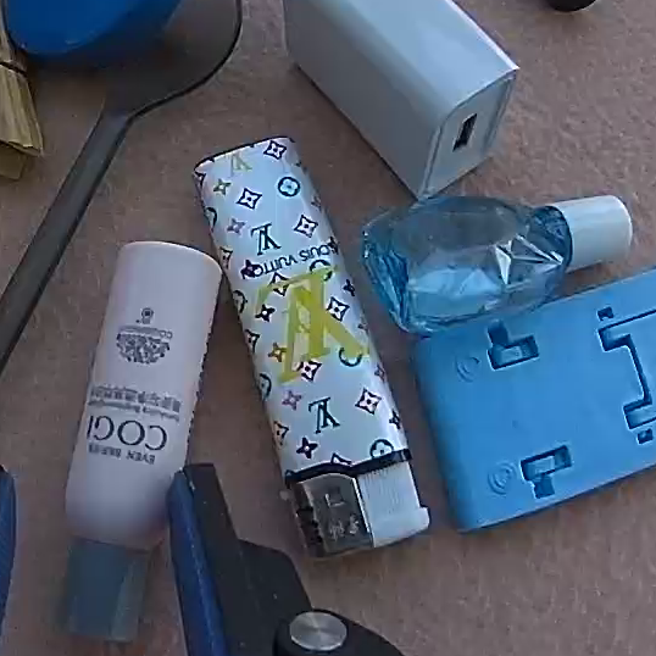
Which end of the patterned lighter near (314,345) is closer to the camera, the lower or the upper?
Lower.

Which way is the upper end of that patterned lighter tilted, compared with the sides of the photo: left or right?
Left.

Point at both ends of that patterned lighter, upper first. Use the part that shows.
(244,145) and (373,548)

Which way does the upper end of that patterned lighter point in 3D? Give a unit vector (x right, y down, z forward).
[-0.31, -0.91, 0.26]

